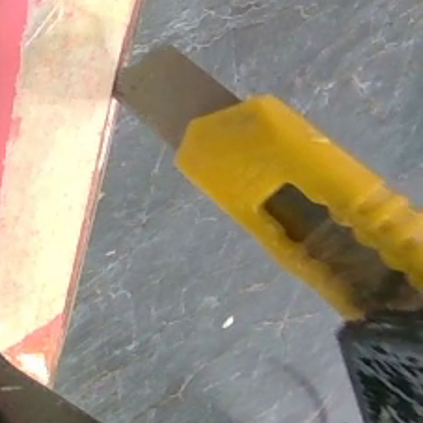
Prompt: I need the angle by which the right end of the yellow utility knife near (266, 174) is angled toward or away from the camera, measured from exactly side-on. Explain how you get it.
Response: Ends: right (418, 308); left (135, 57)
Axis, left to right (right, down, forward): (0.68, 0.72, -0.13)
Result: 7° toward the camera.

